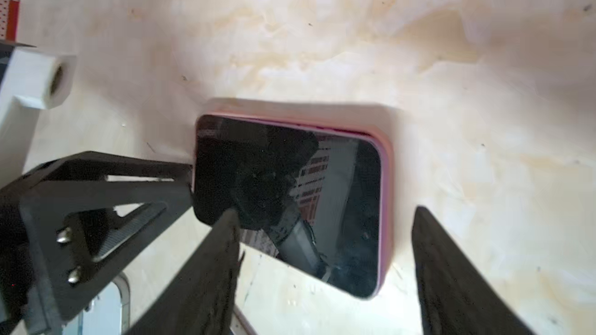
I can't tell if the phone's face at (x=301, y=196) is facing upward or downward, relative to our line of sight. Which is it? Down
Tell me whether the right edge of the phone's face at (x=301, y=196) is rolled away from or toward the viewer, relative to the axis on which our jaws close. Toward
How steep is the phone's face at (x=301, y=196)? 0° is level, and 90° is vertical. 1°
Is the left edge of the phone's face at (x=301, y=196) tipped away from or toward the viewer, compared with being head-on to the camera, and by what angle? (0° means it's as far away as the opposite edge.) Away by 36°
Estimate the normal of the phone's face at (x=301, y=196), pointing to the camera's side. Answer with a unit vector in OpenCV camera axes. x=-0.57, y=0.25, z=-0.79
